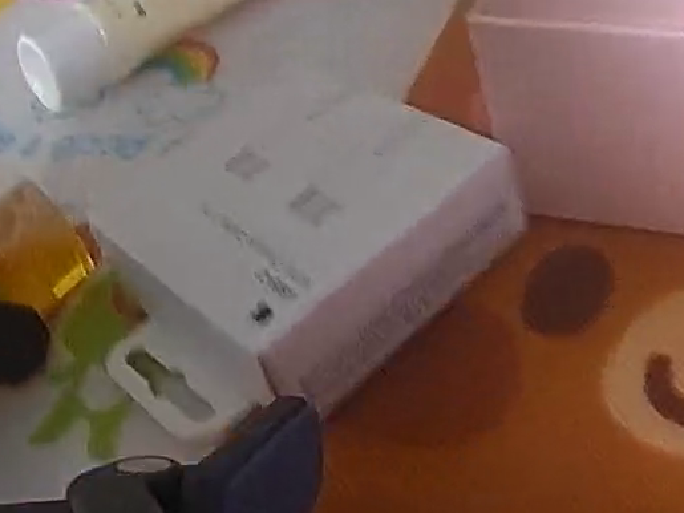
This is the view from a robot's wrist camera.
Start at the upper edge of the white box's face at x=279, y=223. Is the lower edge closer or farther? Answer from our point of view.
Closer.

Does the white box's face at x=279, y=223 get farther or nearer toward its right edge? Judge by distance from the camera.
Nearer.

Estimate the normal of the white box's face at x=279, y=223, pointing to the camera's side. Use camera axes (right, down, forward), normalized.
(-0.26, -0.69, -0.68)

